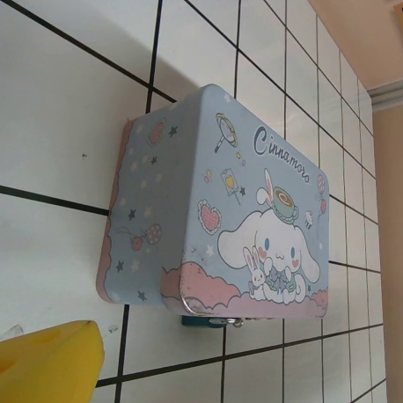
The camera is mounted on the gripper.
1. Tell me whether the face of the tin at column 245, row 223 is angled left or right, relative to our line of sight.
Right
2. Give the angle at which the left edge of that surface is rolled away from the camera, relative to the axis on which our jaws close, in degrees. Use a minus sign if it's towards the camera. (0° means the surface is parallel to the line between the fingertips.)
-55
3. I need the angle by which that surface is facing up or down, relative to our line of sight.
Up by 8 degrees
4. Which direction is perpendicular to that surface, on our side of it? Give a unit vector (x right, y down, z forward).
x=0.73, y=-0.12, z=-0.68
